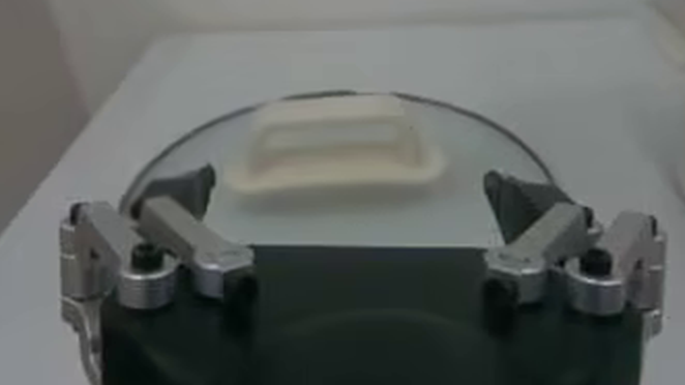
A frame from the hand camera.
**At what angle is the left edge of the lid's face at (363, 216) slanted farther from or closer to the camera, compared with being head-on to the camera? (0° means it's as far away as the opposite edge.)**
3° farther

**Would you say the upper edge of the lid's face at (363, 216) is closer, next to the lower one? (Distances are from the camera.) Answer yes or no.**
No

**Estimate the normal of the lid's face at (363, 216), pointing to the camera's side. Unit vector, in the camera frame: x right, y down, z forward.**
[-0.05, -0.79, -0.61]

